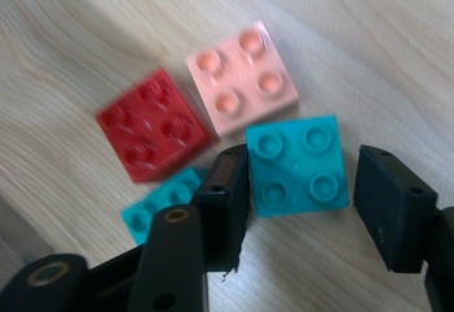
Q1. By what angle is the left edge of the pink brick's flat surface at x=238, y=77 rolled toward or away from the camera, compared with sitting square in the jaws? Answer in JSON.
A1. {"direction": "away", "degrees": 3}

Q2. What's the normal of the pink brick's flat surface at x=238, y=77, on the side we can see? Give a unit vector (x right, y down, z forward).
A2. [-0.21, -0.06, -0.98]

